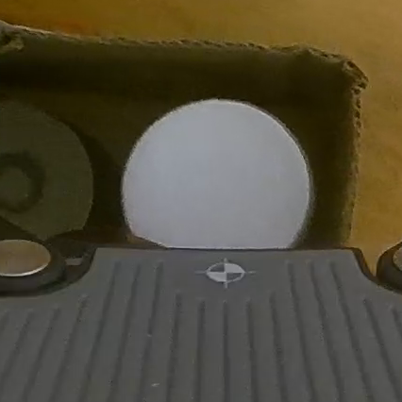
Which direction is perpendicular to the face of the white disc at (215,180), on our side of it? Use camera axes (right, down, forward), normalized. [-0.18, -0.06, -0.98]
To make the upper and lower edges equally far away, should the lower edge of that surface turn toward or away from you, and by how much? Turn it away from me by 5°.
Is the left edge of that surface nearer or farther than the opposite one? Farther.
